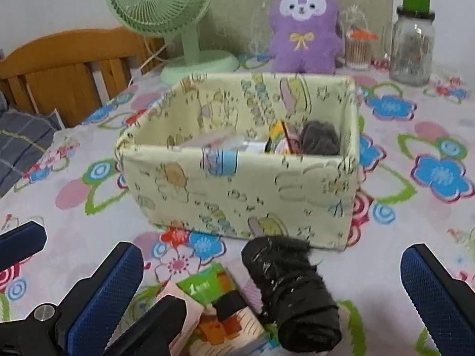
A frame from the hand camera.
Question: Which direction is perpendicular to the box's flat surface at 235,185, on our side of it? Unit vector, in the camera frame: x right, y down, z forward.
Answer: [-0.26, 0.65, -0.71]

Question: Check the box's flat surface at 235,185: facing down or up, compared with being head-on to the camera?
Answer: down

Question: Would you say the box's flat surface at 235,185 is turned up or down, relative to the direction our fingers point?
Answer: down

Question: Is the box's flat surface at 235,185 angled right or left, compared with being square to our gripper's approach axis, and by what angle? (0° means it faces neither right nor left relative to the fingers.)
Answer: 11 degrees left

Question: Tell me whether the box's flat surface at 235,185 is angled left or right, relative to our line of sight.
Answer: left

